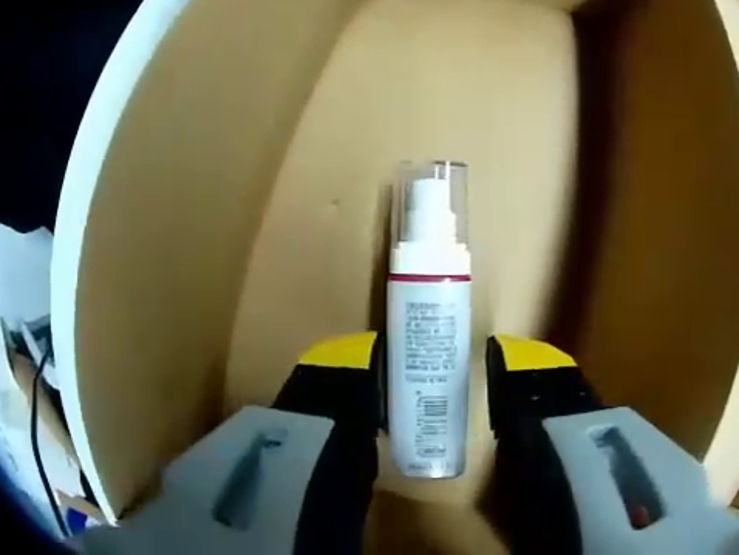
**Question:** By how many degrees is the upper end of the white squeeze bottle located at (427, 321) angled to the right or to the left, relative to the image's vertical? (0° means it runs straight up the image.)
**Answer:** to the right by 1°

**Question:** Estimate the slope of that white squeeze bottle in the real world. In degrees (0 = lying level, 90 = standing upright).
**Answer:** 5°

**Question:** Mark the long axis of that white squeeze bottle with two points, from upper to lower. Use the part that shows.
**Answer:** (431, 161) and (423, 477)

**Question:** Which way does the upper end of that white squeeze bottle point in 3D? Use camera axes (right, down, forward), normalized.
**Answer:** x=0.05, y=-1.00, z=0.02

